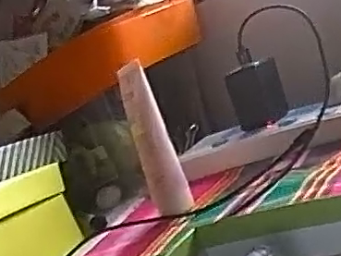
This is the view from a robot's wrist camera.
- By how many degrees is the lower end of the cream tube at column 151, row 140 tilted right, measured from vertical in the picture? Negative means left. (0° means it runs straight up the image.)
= 19
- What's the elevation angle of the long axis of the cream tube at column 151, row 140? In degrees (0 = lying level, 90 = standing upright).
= 86 deg
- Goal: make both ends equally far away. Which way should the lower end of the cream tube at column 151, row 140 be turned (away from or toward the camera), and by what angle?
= turn it toward the camera by 4 deg
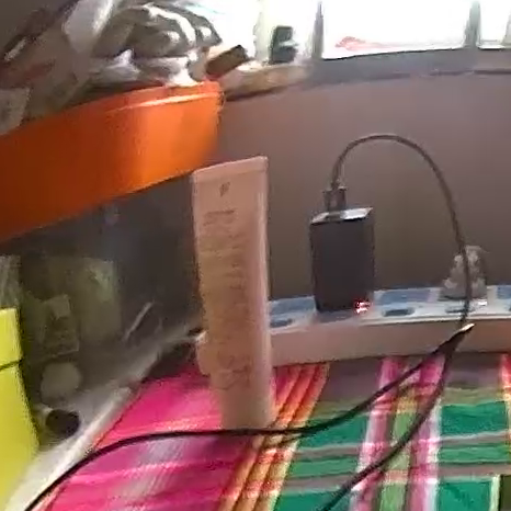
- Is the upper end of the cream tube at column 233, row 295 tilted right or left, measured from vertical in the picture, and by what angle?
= left by 3 deg
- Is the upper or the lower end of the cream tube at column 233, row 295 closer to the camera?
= upper
